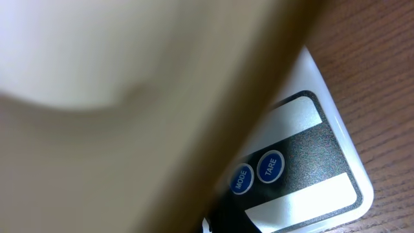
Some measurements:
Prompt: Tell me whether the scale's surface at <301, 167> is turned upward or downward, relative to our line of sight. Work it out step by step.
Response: Normal (right, down, forward): [-0.16, 0.16, -0.97]
Result: Down

